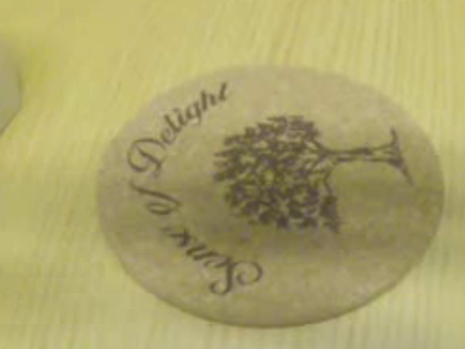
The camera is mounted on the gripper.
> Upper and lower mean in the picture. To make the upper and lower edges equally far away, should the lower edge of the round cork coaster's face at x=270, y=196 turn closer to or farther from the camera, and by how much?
turn it farther from the camera by 33 deg
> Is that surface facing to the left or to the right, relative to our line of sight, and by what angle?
left by 2 deg
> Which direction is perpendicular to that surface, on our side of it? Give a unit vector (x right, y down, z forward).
x=-0.09, y=-0.57, z=-0.82
